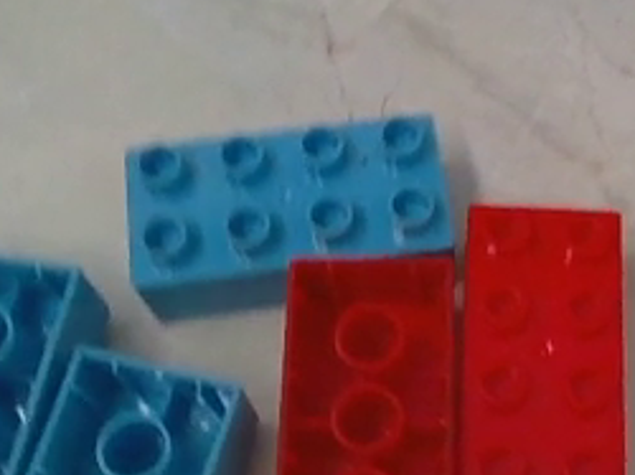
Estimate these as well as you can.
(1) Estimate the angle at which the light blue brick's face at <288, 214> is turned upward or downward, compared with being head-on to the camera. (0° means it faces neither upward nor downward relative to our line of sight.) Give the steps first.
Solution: Normal (right, down, forward): (-0.13, -0.44, -0.89)
Result: 28 deg upward
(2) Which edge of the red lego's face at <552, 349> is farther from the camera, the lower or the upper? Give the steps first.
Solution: Normal (right, down, forward): (-0.06, -0.46, -0.89)
Result: the upper edge
